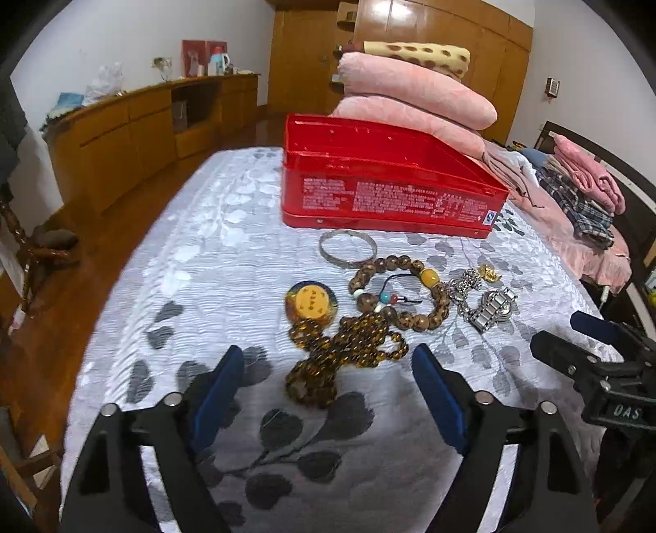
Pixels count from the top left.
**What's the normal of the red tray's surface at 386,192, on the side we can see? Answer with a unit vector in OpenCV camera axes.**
[0.13, 0.68, -0.73]

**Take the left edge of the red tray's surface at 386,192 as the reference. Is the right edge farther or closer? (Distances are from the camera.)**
farther

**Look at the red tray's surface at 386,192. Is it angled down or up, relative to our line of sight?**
down

